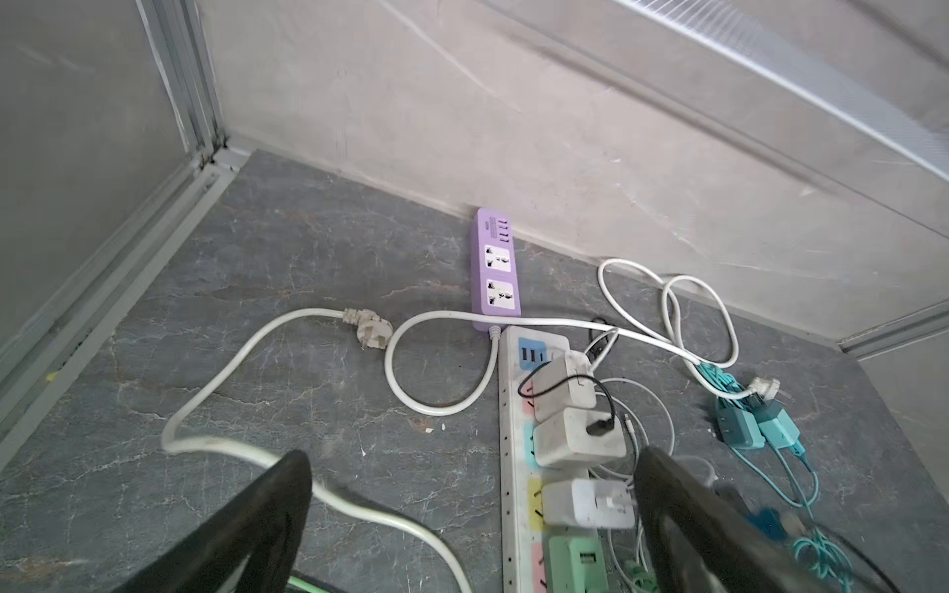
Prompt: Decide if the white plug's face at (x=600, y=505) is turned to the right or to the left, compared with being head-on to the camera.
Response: To the right

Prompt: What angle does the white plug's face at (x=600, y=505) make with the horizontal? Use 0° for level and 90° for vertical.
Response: 10°

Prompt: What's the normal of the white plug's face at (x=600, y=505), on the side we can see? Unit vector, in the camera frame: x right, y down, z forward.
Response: [0.19, -0.46, -0.86]

